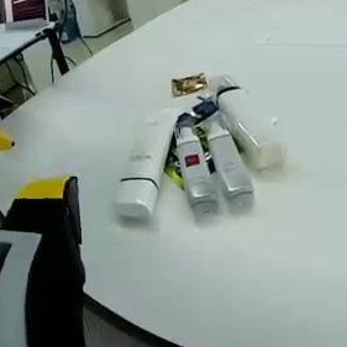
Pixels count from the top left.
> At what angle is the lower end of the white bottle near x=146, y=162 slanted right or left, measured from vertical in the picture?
left by 16°
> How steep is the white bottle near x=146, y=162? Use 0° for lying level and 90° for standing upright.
4°
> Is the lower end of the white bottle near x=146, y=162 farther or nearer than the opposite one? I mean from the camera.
nearer
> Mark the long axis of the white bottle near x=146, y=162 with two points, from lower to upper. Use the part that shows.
x=130, y=219 and x=163, y=105
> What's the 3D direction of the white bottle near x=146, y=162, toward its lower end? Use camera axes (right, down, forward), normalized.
[-0.12, 0.71, -0.70]
